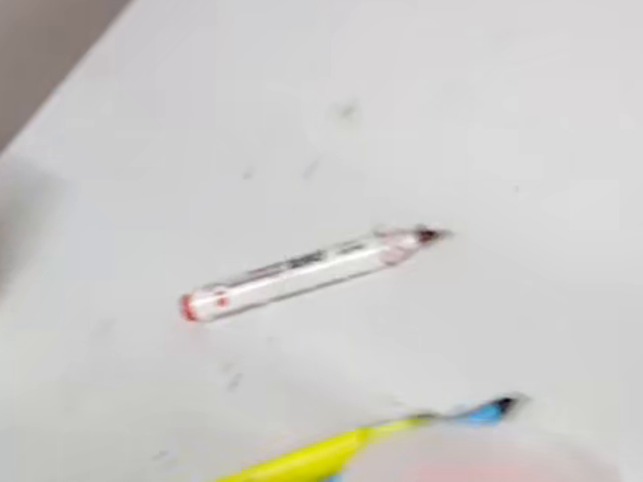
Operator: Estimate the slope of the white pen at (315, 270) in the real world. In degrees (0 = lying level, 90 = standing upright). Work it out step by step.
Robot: Ends: right (443, 230); left (182, 311)
Axis, left to right (right, down, forward): (0.89, -0.27, -0.36)
Up: (-0.47, -0.58, -0.67)
Result: 1 deg
